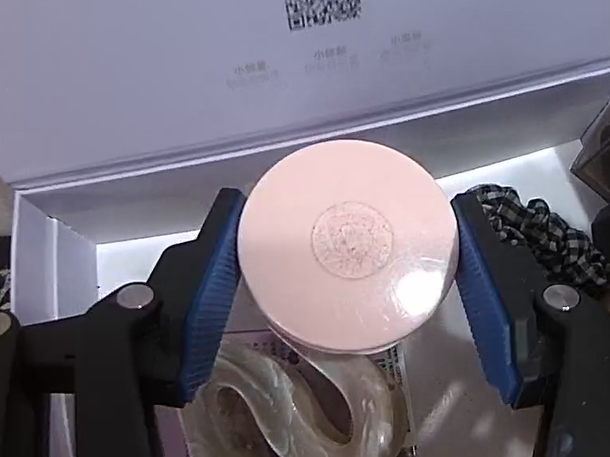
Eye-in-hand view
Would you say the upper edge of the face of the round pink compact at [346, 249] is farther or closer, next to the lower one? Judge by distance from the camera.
Farther
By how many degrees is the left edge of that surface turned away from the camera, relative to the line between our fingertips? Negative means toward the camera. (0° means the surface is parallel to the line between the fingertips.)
-2
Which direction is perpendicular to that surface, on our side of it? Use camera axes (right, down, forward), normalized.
(-0.03, -0.27, -0.96)
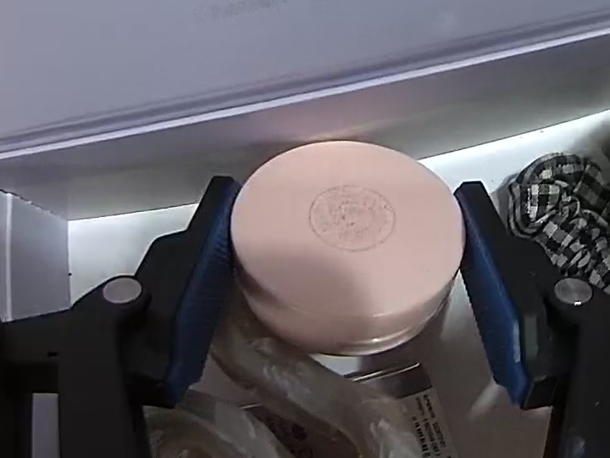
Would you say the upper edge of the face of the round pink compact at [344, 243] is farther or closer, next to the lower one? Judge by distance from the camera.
Farther
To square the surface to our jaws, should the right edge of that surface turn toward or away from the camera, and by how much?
Turn it toward the camera by 1 deg
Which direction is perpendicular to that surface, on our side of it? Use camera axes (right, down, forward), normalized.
(-0.03, -0.36, -0.93)
